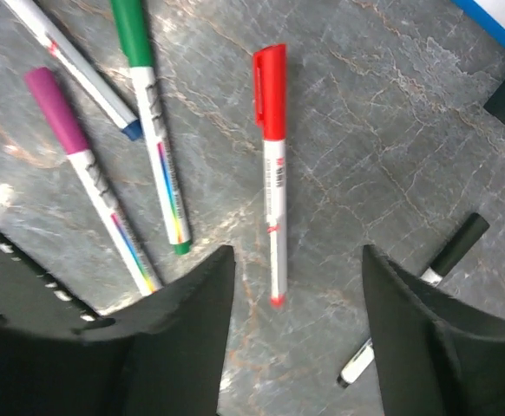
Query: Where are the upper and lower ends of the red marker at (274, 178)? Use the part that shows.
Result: (269, 44) and (280, 306)
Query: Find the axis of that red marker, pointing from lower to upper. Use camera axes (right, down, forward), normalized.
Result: [-0.07, -0.86, -0.51]
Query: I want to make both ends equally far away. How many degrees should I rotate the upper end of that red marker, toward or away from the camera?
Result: turn it away from the camera by 30 degrees
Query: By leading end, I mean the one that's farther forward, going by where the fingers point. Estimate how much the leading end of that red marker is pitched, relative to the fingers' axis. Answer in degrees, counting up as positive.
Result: 71
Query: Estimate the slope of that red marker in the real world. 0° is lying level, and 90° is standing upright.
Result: 12 degrees
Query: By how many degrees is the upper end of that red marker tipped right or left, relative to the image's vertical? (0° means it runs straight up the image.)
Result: left by 3 degrees
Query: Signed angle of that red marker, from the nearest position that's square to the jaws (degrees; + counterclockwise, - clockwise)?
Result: 0
